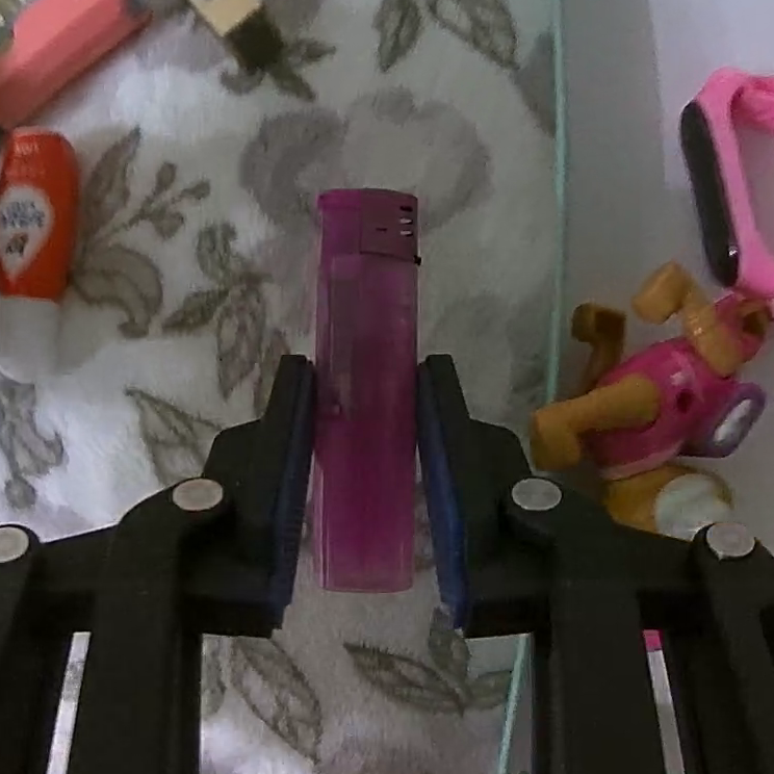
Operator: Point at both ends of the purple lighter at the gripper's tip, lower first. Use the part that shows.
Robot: (364, 591) and (365, 190)
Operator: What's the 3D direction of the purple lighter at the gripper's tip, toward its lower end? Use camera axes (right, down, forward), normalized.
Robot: [0.00, 0.99, 0.11]
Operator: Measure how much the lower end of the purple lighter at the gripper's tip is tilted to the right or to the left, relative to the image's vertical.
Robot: 0°
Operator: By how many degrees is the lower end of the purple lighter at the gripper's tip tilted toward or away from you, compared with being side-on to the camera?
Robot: 7° away
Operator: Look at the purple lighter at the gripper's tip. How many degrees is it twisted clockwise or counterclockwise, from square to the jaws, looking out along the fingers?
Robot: 0°
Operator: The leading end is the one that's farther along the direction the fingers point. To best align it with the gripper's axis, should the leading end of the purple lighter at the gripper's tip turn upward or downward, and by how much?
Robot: Turn it 65° down
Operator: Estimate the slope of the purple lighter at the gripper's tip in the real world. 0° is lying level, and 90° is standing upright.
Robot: 8°
